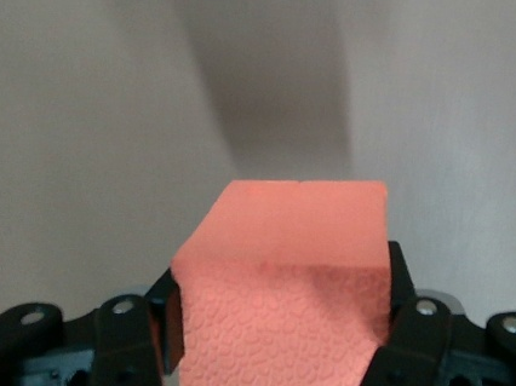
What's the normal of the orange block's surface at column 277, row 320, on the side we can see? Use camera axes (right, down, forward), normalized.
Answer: [-0.20, 0.27, -0.94]
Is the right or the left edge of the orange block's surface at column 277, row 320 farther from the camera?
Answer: The left edge.
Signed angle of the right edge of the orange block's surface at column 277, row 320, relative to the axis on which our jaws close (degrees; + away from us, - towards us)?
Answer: -4
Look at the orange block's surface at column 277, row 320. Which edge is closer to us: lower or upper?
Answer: The upper edge.
